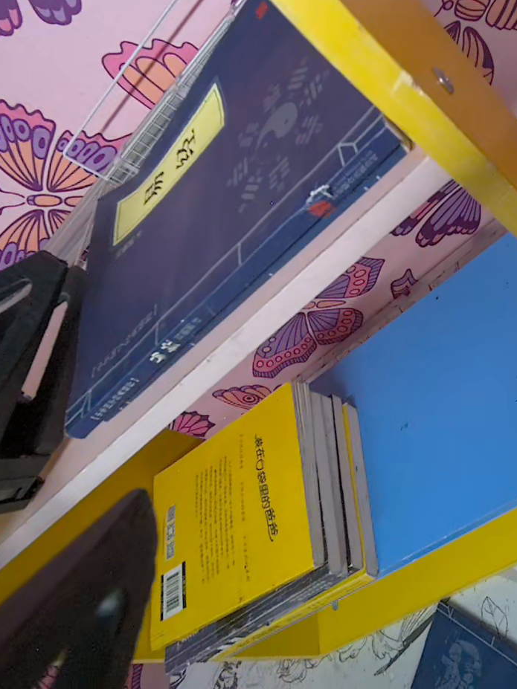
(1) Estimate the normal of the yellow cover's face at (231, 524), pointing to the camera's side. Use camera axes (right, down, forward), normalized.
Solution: [-0.78, -0.25, -0.57]
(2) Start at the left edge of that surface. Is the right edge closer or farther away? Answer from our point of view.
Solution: Closer
